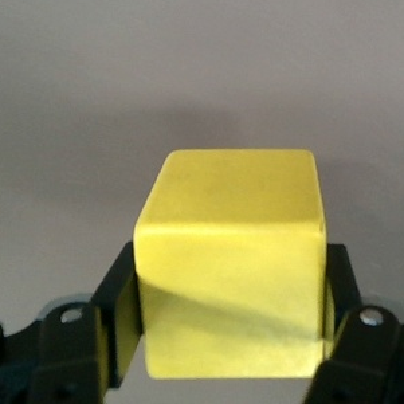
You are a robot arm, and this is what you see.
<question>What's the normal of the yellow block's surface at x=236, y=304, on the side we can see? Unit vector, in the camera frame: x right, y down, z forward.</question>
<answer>[-0.14, 0.43, -0.89]</answer>
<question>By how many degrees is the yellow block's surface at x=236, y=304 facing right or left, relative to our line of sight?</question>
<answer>5° left.</answer>
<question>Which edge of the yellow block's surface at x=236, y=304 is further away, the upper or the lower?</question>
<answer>Lower.</answer>
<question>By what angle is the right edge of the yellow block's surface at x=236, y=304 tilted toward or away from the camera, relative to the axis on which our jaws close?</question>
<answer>1° toward.</answer>
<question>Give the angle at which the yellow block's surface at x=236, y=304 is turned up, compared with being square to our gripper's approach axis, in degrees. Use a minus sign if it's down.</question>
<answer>-6</answer>
